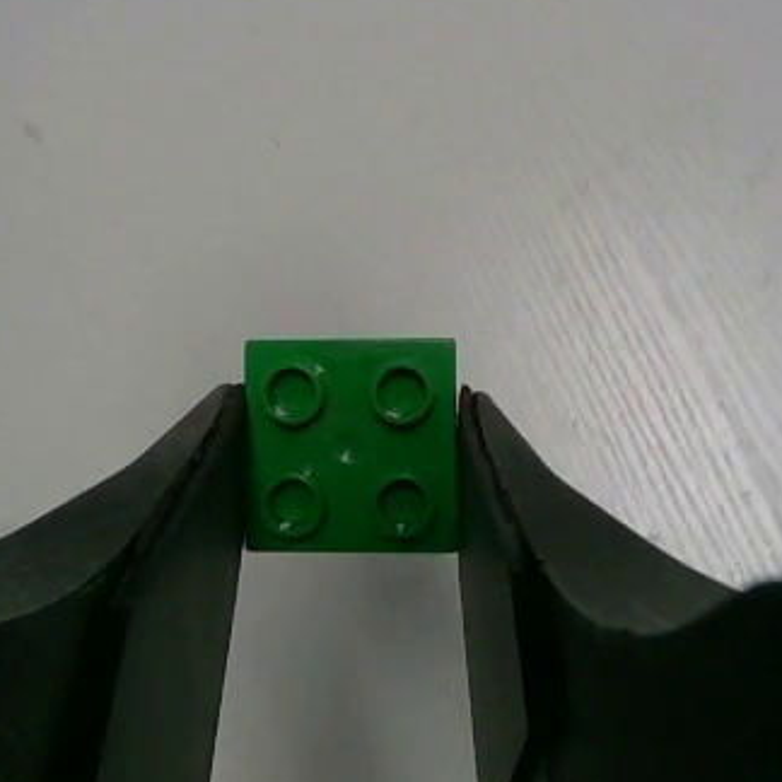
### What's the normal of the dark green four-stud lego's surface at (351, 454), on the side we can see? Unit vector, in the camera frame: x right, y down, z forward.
x=-0.02, y=0.17, z=-0.99

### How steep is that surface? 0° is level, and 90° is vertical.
18 deg

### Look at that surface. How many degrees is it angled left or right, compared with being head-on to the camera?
4 deg left

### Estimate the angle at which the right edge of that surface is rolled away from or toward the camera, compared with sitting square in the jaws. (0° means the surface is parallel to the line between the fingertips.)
1 deg toward

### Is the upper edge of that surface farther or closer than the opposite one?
closer

